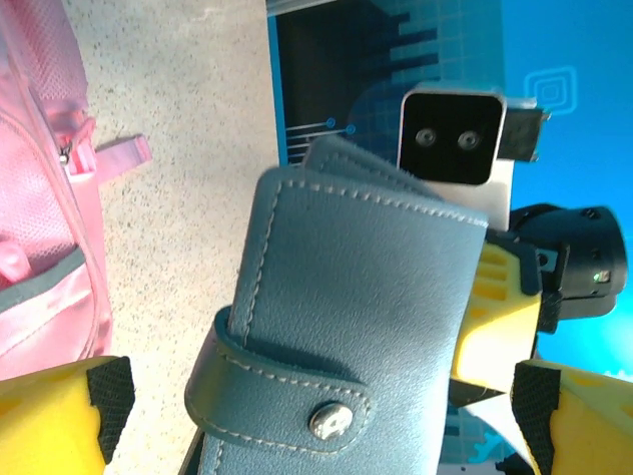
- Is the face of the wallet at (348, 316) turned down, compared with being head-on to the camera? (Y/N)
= Y
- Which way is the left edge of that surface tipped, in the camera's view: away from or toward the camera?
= Toward.
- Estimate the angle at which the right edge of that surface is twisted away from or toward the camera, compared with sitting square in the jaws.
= 13 degrees away.
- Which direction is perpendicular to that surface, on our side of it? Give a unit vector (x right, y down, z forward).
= (0.21, 0.13, -0.97)
